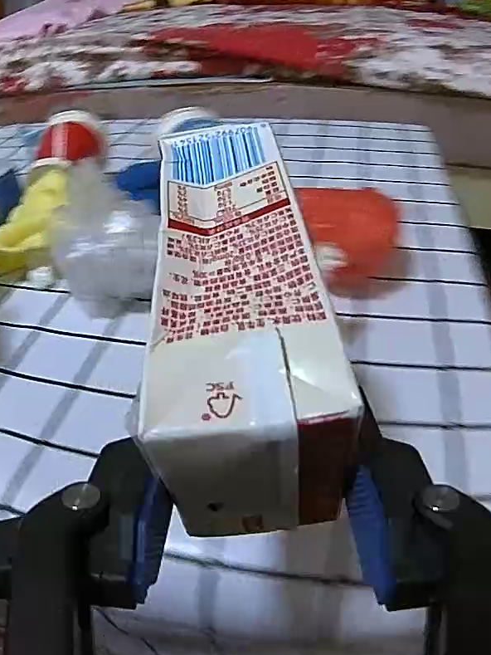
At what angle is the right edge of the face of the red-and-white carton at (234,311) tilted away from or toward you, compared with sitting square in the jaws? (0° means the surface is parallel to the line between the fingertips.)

6 deg toward me

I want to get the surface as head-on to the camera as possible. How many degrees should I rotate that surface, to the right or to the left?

turn it 11 deg to the right

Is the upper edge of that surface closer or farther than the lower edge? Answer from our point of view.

farther

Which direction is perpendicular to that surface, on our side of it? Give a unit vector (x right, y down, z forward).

x=-0.12, y=-0.66, z=-0.74

